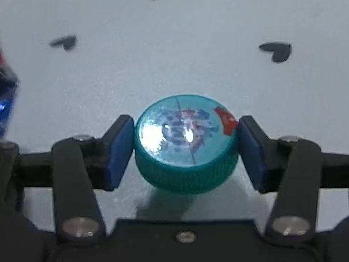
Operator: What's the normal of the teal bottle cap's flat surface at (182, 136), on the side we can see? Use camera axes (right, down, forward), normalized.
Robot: [-0.07, -0.68, -0.73]
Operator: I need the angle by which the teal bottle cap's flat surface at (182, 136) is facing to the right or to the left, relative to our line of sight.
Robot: to the left by 4 deg
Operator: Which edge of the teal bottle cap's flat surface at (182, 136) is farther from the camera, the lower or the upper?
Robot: the upper edge
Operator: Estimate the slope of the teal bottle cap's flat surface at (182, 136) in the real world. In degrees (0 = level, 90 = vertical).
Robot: 1 deg
